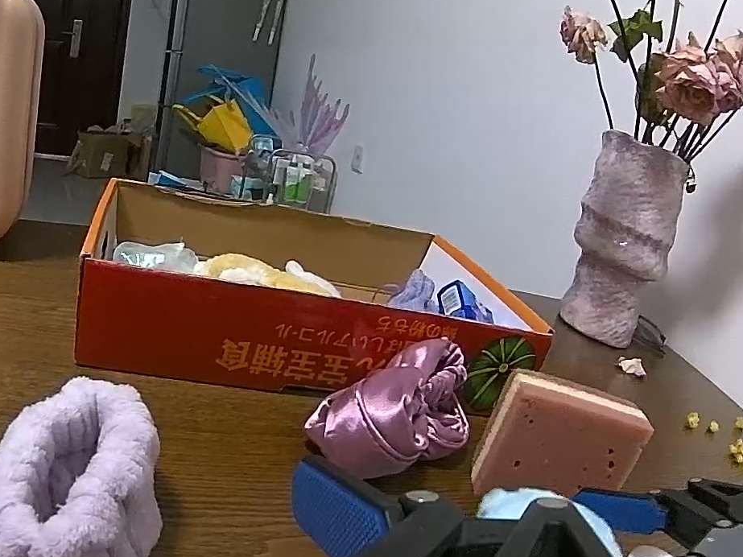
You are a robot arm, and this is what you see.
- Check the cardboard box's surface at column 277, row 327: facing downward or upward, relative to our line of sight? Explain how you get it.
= Normal (right, down, forward): [0.30, 0.40, -0.87]
Result: Downward.
